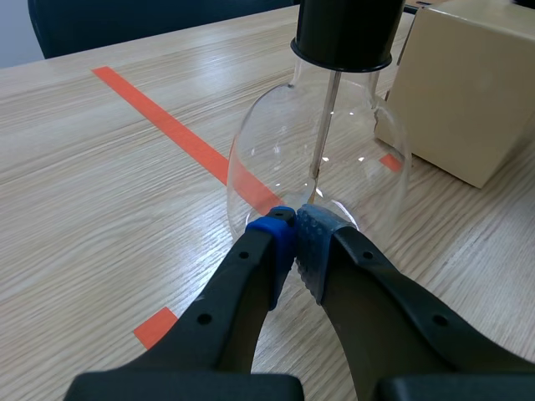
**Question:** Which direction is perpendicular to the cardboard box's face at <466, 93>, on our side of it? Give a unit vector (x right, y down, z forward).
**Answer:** [-0.73, 0.45, -0.52]

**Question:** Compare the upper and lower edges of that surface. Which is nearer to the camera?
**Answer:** upper

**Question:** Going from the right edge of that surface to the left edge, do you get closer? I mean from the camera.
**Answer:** nope

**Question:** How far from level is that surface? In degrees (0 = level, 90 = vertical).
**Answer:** 89 degrees

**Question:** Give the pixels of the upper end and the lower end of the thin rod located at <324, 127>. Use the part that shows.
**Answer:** <336, 70> and <312, 179>

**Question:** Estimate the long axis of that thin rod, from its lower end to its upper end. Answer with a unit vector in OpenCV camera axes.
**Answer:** [0.17, -0.94, -0.30]

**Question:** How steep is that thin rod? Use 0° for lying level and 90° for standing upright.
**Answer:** 63 degrees

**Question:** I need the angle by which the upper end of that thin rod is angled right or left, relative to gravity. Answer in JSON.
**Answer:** {"direction": "right", "degrees": 3}

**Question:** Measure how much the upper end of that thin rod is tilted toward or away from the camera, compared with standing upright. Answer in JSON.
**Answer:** {"direction": "away", "degrees": 27}

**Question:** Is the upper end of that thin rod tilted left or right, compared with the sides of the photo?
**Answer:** right

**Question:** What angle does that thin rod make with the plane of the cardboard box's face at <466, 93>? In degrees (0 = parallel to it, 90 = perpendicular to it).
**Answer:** 23 degrees

